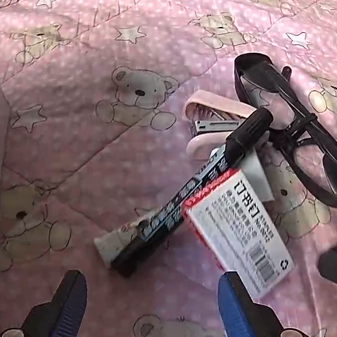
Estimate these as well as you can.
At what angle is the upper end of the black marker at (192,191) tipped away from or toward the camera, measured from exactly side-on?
17 degrees away from the camera.
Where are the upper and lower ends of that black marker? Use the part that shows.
(267,110) and (114,270)
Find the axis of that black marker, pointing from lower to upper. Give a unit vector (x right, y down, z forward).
x=0.69, y=-0.68, z=0.25
